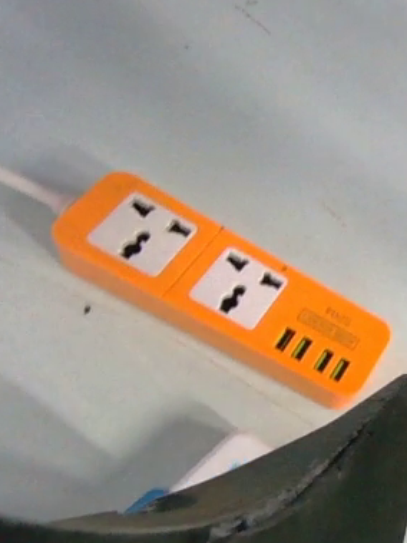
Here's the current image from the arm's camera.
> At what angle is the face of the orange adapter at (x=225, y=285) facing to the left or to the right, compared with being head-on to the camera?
2 degrees right.
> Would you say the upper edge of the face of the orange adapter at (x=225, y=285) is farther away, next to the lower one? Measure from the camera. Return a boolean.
True
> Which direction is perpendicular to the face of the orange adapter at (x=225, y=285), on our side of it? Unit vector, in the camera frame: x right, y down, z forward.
x=0.00, y=-0.39, z=-0.92
